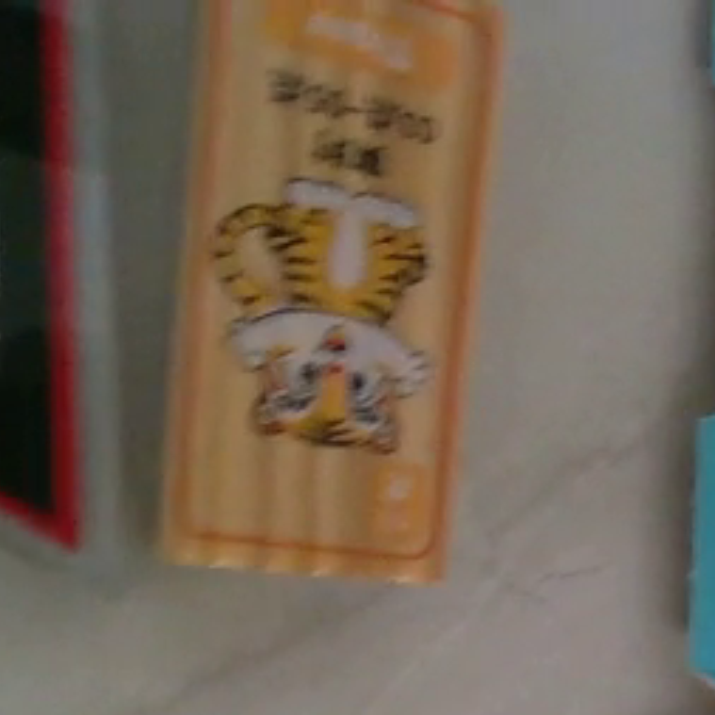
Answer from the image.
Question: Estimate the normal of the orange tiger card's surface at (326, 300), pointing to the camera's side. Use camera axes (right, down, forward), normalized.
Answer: (0.23, -0.07, -0.97)

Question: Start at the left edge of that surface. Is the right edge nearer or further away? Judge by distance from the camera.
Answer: further away

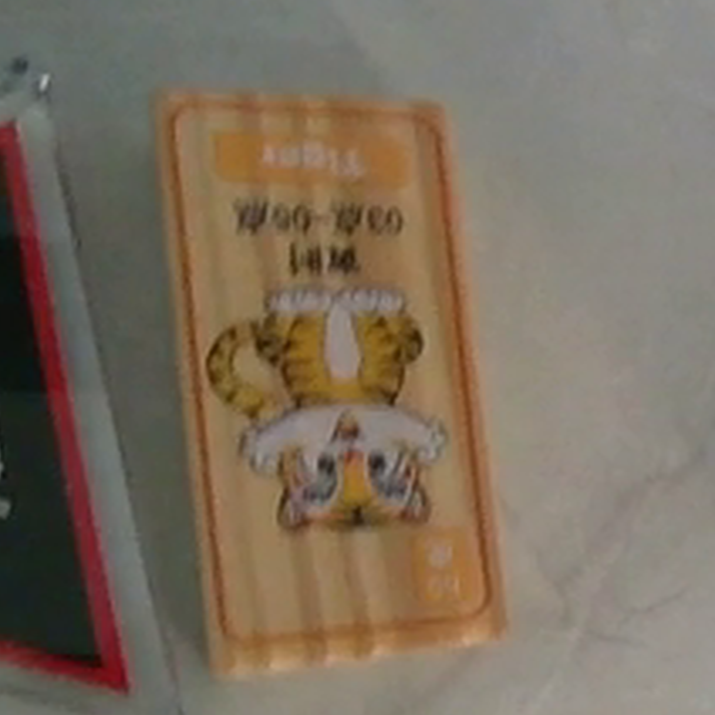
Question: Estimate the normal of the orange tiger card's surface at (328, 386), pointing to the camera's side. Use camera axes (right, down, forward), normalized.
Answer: (0.12, -0.23, -0.97)

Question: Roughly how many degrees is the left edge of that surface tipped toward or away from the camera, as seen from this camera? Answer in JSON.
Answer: {"direction": "toward", "degrees": 6}

